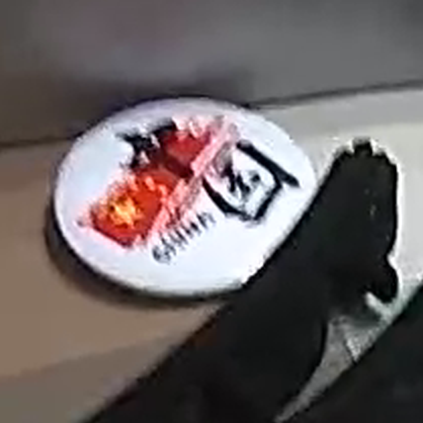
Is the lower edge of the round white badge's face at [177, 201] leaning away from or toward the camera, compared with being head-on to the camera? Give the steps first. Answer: Normal (right, down, forward): [0.00, -0.67, -0.74]
Result: toward
